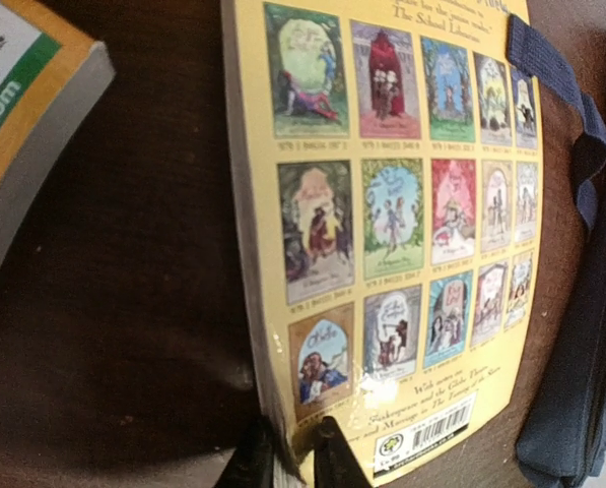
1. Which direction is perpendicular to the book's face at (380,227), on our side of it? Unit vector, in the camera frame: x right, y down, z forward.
(0.42, 0.18, -0.89)
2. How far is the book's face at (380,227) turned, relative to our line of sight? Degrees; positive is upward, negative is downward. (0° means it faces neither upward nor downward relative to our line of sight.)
-10
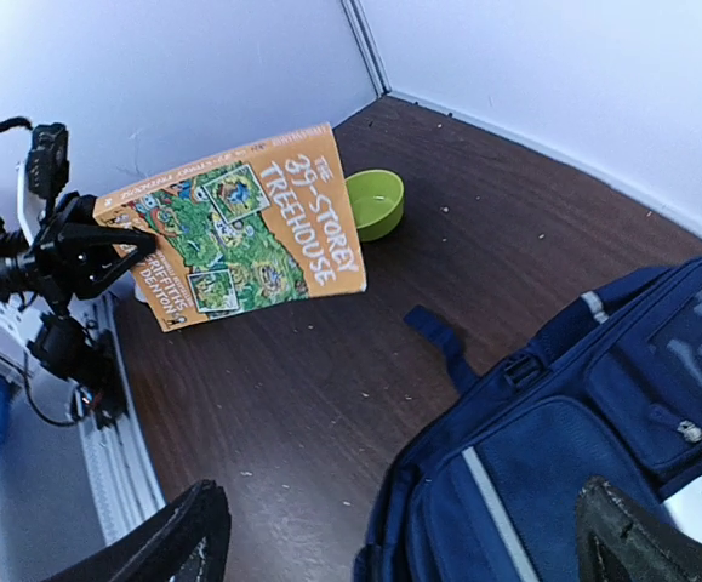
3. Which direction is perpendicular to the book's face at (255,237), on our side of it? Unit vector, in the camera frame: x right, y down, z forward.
(0.06, 0.51, -0.86)
